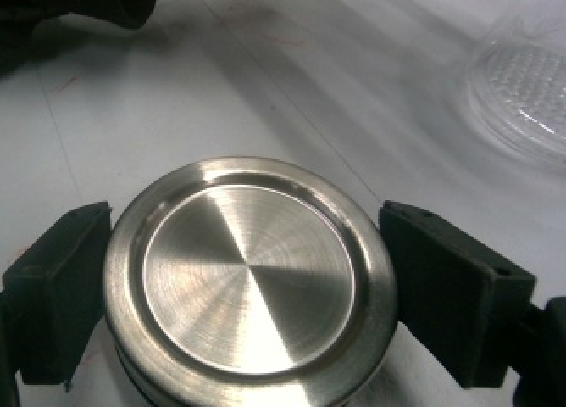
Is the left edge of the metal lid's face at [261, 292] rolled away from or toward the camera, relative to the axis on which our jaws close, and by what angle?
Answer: away by 1 degree
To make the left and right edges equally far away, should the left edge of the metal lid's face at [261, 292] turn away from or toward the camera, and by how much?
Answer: turn it away from the camera by 7 degrees
